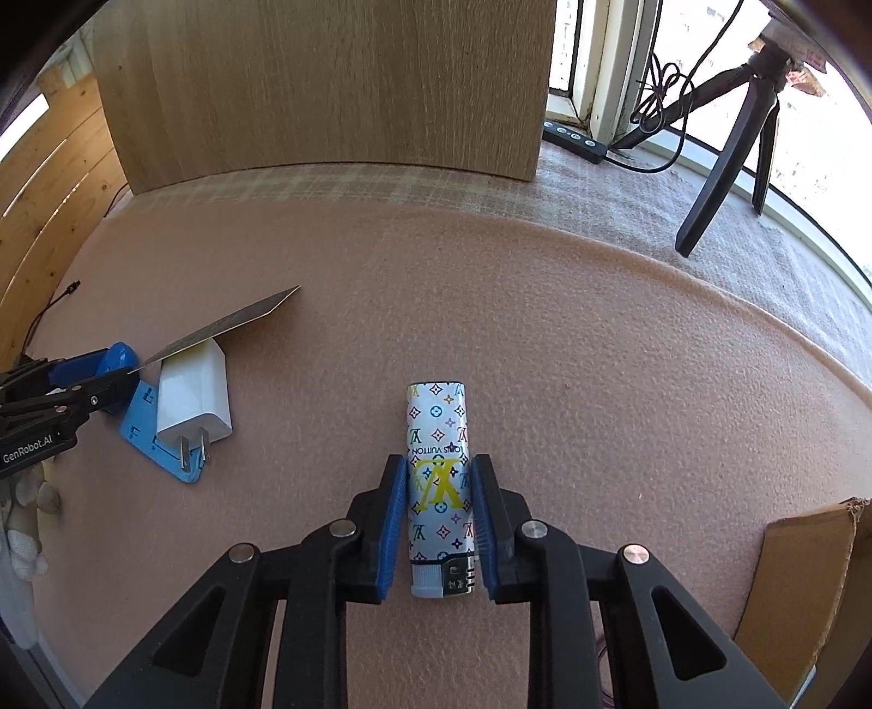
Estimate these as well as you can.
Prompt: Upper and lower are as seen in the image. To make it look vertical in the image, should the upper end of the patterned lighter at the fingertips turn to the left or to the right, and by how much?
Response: 0°

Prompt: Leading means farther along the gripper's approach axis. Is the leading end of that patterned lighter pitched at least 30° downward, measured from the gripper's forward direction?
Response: no

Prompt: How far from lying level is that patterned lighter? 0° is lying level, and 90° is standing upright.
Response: 1°

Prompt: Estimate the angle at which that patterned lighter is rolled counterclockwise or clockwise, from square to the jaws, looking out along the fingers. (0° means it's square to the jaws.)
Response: 0°

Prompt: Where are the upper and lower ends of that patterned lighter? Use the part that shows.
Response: <439, 381> and <440, 598>

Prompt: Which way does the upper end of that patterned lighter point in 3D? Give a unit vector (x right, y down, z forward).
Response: x=0.00, y=-0.88, z=0.47

